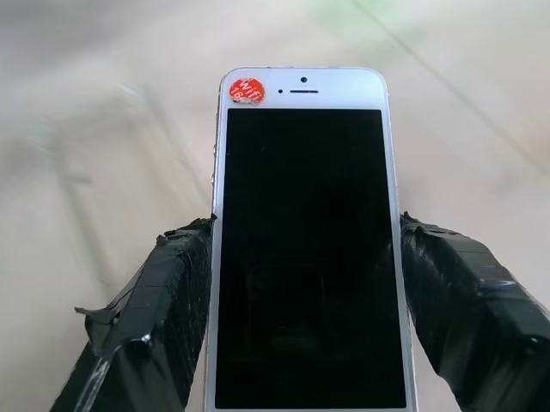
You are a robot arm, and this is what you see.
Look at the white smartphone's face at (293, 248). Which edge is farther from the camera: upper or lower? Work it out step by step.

Normal (right, down, forward): (-0.04, -0.37, -0.93)
Result: Upper.

